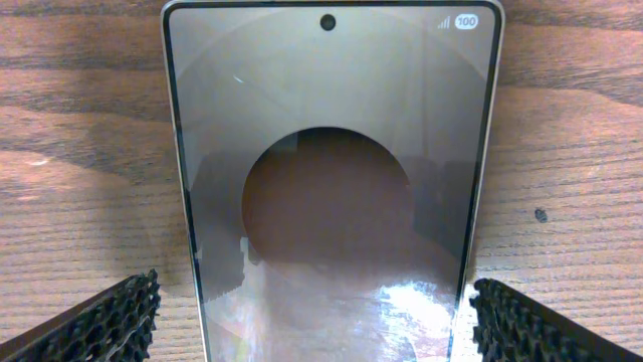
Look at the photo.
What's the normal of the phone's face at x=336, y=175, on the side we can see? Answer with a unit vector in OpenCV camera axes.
(-0.04, 0.31, -0.95)
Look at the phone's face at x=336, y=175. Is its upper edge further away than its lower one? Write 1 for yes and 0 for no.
0
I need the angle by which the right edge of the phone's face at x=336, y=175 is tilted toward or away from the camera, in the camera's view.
0 degrees.
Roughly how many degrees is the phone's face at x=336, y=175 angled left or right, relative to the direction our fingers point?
2 degrees left.
